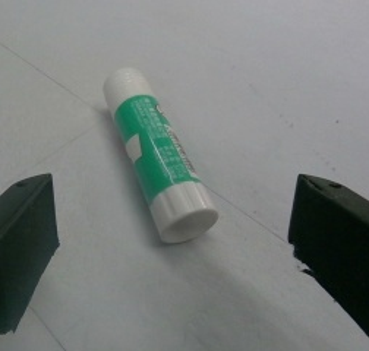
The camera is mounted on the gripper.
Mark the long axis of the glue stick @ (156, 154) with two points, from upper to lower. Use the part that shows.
(117, 70) and (195, 237)
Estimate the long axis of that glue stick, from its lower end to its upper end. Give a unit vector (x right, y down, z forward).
x=-0.39, y=-0.77, z=0.50
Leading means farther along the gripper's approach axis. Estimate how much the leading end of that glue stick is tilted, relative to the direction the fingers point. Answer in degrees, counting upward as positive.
37
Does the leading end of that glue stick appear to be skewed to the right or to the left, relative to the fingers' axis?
left
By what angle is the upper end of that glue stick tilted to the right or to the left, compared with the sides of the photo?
25 deg left
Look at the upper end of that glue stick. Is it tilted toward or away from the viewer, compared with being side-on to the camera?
away
